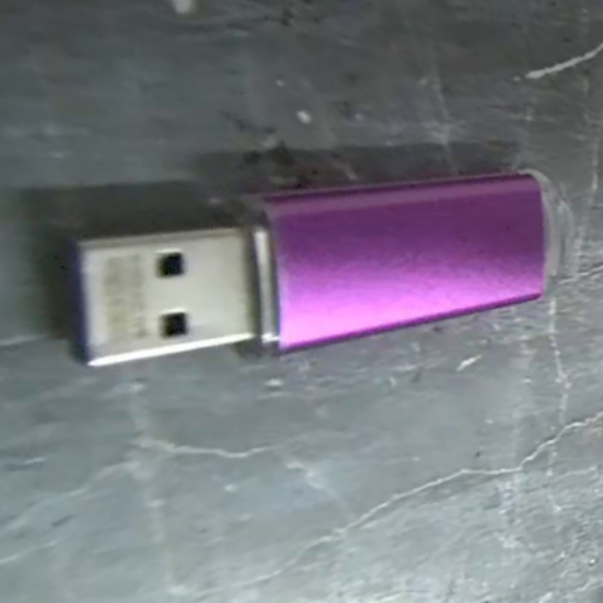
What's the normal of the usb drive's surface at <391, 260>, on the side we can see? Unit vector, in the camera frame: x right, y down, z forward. [0.44, 0.15, -0.88]
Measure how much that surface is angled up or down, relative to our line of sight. Down by 8 deg
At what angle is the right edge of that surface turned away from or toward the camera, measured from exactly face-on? Away by 30 deg
